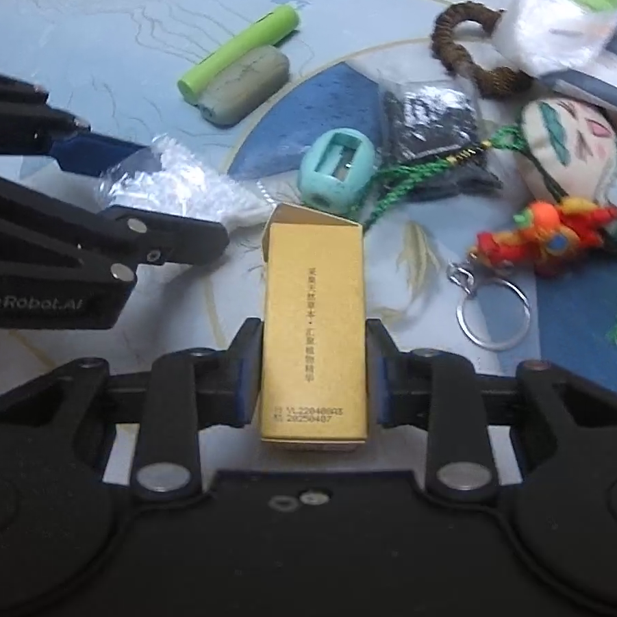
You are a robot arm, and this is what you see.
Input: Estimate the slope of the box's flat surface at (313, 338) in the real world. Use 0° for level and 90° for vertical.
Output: 8°.
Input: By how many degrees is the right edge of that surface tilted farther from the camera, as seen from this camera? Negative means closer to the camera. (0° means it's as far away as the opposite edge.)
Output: 3
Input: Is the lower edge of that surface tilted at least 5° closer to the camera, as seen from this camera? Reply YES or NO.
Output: YES
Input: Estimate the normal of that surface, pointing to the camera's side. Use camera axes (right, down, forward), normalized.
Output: x=0.05, y=-0.34, z=-0.94
